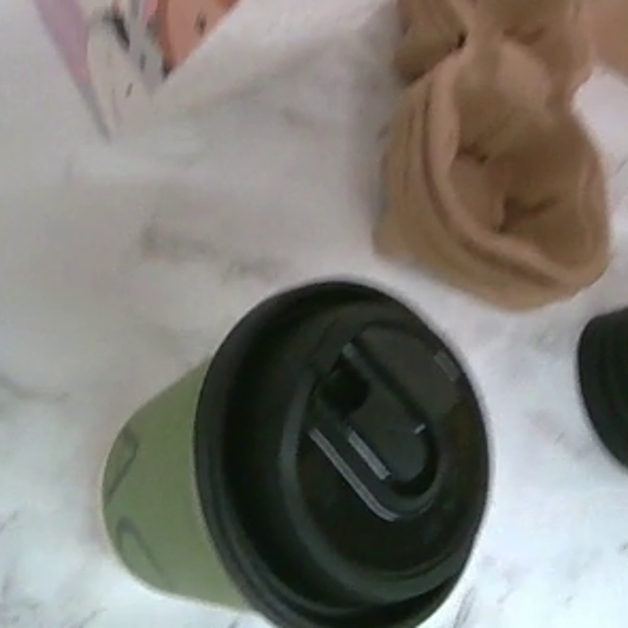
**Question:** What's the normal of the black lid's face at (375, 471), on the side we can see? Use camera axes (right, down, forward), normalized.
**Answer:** [0.56, -0.18, -0.81]

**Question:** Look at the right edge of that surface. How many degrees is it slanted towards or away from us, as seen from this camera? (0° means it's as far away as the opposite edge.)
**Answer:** 38 degrees away

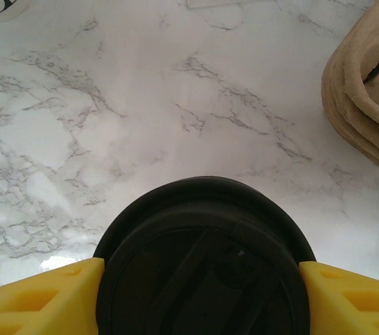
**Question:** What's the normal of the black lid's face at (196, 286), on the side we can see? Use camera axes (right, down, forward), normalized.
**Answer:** [-0.09, 0.14, -0.99]

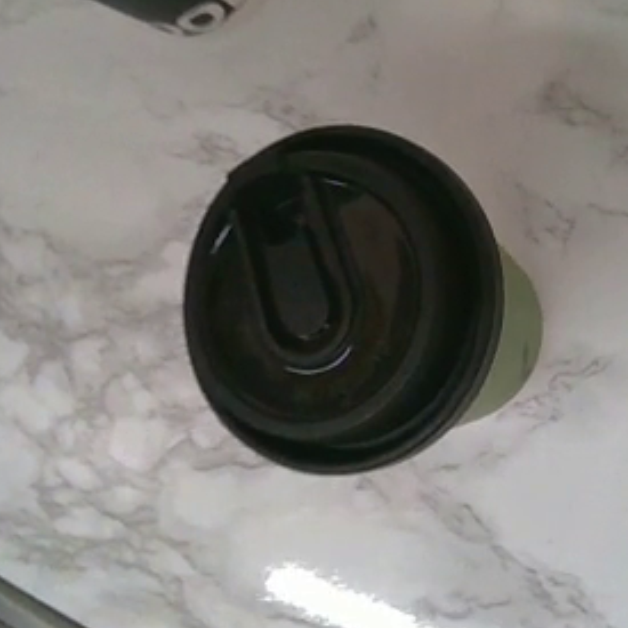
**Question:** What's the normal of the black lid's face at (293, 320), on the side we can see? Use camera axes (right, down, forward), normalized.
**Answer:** [-0.46, -0.01, -0.89]

